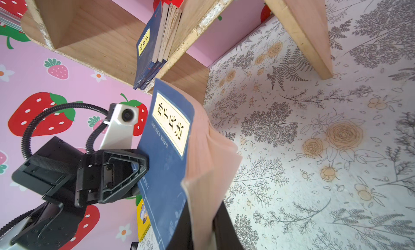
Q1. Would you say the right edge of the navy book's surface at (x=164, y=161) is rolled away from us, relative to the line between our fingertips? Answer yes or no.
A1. no

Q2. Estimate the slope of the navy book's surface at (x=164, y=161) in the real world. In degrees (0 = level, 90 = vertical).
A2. 15°

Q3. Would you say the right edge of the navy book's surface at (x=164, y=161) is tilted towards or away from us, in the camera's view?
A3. towards

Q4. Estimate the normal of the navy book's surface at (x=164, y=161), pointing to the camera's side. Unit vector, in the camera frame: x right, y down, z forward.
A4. (-0.74, -0.08, -0.67)

